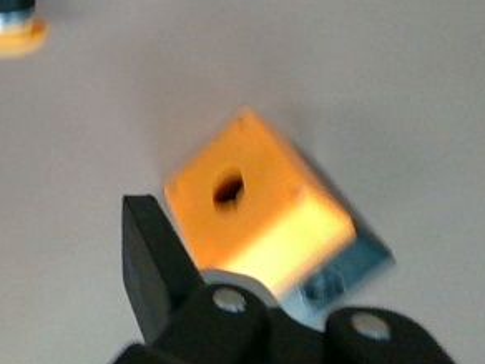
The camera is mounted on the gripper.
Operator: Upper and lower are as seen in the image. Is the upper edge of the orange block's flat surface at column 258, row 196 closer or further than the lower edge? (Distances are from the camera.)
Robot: further
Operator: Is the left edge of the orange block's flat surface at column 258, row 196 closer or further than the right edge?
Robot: further
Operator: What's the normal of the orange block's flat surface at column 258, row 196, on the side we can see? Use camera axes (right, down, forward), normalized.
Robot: (-0.59, -0.44, -0.67)
